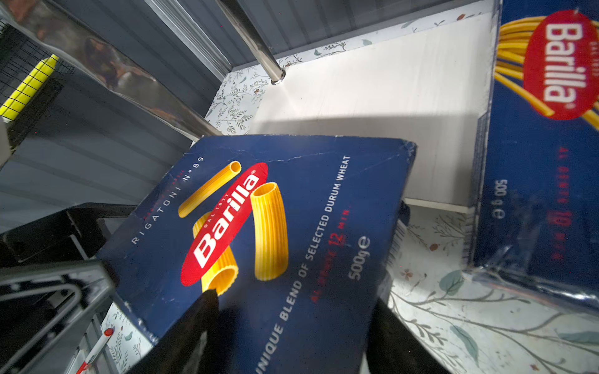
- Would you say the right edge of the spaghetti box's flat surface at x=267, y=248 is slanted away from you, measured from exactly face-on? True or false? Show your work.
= Normal (right, down, forward): x=-0.35, y=-0.62, z=-0.70
Result: false
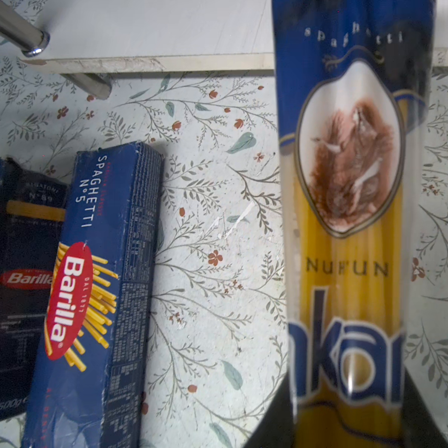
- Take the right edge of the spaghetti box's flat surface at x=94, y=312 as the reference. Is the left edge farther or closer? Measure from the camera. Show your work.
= Normal (right, down, forward): x=-0.27, y=-0.32, z=-0.91
Result: farther
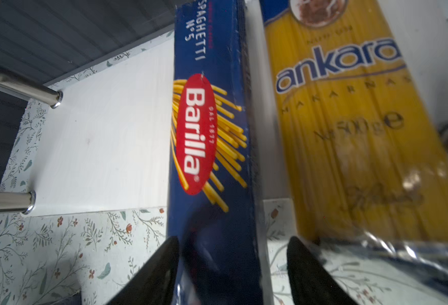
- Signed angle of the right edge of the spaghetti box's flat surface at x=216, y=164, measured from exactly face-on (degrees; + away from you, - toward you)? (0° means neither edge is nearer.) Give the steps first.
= Normal (right, down, forward): x=-0.29, y=-0.28, z=-0.92
Result: -20
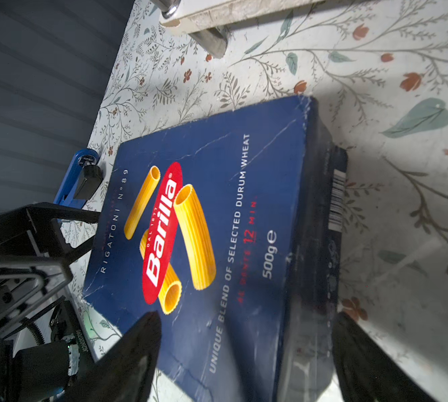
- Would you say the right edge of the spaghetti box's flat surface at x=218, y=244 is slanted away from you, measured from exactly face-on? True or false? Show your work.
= Normal (right, down, forward): x=-0.68, y=-0.20, z=-0.71
Result: false
